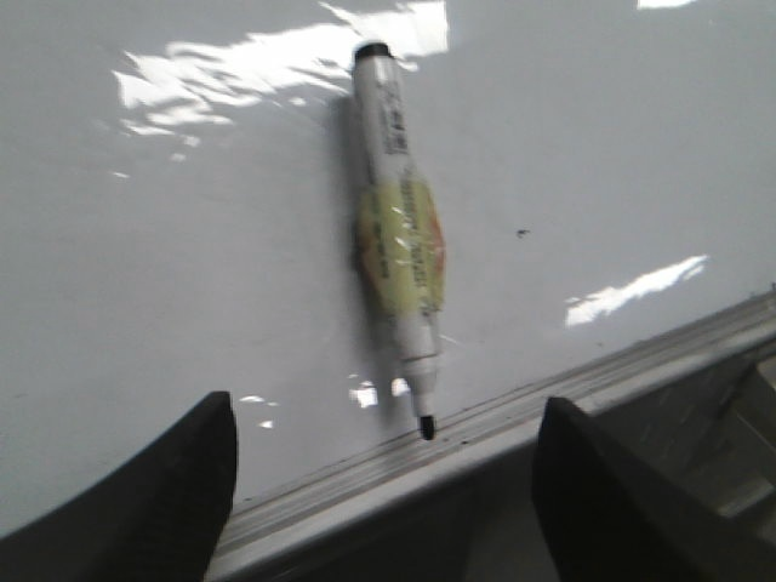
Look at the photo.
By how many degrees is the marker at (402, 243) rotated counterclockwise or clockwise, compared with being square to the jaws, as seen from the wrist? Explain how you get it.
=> Ends: upper (371, 43); lower (433, 439)
Axis, lower to upper (right, down, forward): [-0.15, -0.99, 0.05]
Fingers: [-0.01, -0.39, 0.92]
Result: CCW by 12 deg
